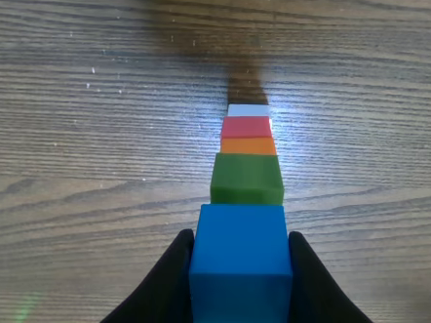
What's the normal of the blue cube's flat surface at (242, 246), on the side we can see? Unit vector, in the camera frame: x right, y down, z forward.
x=-0.05, y=-0.81, z=-0.58
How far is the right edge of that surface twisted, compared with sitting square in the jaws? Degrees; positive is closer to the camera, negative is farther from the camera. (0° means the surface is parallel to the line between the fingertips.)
1
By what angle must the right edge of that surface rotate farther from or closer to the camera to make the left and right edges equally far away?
0 degrees
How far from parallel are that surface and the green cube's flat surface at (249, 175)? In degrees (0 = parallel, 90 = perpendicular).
2 degrees
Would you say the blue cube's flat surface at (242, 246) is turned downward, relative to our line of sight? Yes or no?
no
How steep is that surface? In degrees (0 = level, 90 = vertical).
82 degrees
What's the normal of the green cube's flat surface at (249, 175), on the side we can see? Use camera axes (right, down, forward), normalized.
x=-0.01, y=-0.82, z=-0.57
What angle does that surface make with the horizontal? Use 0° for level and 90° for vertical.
82 degrees
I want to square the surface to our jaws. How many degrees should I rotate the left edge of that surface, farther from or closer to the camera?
turn it 1 degree farther from the camera
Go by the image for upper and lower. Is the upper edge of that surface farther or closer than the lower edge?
farther
